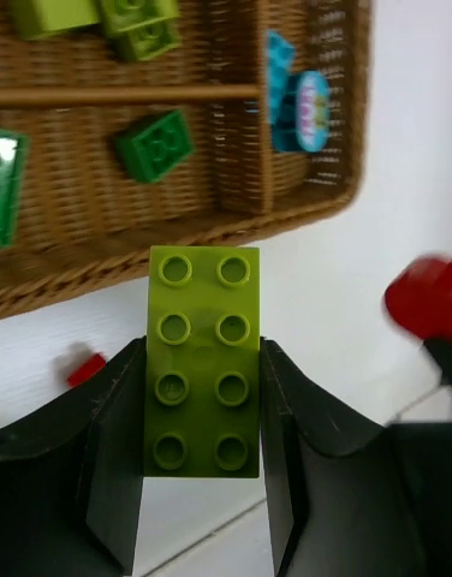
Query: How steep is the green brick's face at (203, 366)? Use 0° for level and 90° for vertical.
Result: 48°
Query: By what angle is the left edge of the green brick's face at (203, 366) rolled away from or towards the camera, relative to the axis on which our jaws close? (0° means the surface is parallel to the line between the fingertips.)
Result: towards the camera by 2°
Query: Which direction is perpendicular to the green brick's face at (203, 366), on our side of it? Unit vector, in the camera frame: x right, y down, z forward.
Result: [0.04, -0.19, -0.98]
